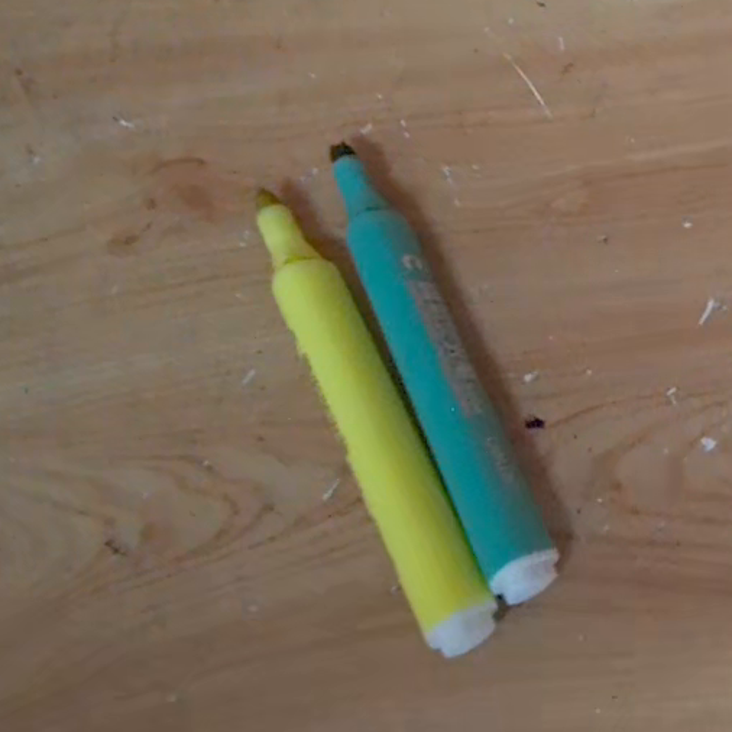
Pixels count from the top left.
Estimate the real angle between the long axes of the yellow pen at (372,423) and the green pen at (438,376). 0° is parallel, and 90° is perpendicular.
3 degrees
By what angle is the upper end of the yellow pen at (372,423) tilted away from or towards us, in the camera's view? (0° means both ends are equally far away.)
away by 27 degrees
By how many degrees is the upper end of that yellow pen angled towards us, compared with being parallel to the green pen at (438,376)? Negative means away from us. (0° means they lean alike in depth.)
-1
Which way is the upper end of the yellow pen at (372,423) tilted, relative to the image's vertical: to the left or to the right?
left
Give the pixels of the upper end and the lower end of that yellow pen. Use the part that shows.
(263,190) and (477,646)
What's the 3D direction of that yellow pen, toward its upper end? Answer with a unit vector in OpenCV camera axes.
(-0.37, -0.80, 0.48)
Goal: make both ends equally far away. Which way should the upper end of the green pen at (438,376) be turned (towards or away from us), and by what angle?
turn it towards us by 27 degrees
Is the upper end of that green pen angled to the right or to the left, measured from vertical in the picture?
left
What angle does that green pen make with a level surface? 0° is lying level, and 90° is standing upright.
0 degrees
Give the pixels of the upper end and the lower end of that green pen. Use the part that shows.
(340,143) and (532,598)
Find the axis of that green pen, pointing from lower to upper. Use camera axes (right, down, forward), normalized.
(-0.32, -0.83, 0.47)
